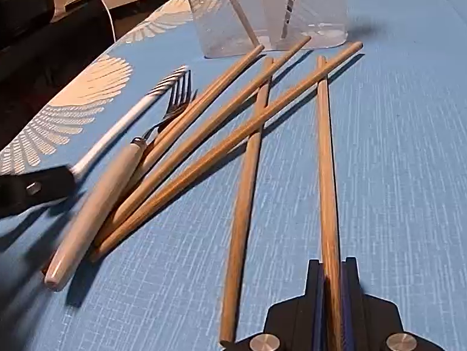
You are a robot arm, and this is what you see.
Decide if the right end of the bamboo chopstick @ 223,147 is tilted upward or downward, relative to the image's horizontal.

upward

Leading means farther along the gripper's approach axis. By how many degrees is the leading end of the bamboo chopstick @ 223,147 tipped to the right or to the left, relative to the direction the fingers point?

to the right by 37 degrees

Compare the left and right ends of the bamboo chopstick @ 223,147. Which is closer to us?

the left end

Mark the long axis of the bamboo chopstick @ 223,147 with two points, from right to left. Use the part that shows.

363,44 and 94,260

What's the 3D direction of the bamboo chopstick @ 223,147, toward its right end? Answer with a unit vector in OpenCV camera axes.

[0.68, -0.59, 0.45]

